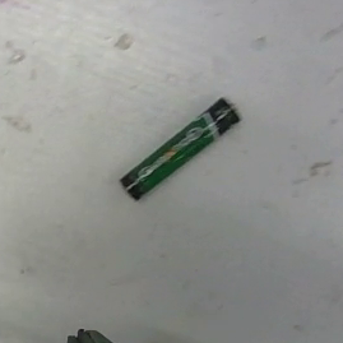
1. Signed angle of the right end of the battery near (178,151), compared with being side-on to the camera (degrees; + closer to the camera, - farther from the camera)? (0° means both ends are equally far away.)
-4
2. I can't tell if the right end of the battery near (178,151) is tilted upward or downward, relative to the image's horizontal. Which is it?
upward
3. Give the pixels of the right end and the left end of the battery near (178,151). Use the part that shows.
(233,107) and (127,191)
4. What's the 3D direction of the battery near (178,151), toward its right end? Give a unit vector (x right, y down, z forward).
x=0.78, y=-0.62, z=0.04
